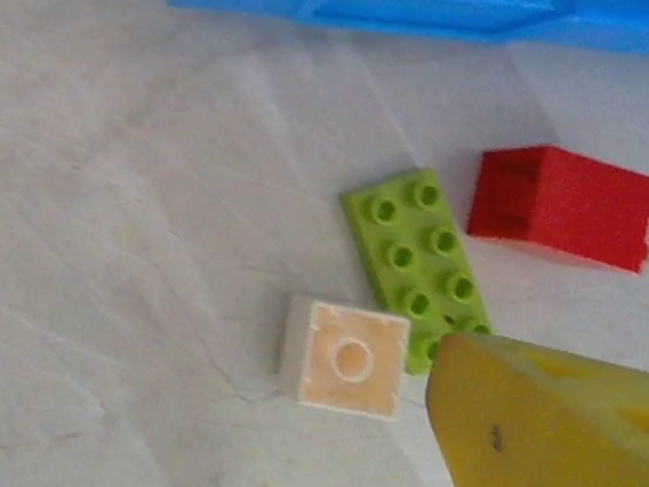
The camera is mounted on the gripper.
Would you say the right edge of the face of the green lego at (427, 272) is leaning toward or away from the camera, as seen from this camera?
away
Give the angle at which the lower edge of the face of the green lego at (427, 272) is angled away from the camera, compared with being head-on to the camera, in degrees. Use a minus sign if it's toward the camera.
5
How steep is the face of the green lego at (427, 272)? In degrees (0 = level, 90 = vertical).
1°
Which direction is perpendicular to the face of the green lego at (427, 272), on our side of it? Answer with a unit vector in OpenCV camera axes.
(0.38, 0.04, -0.92)
